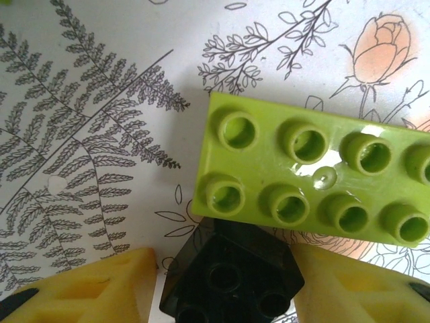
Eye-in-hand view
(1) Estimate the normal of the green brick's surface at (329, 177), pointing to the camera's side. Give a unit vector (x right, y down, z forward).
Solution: x=0.00, y=0.26, z=-0.97
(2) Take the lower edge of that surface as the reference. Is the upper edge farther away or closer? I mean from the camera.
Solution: Closer.
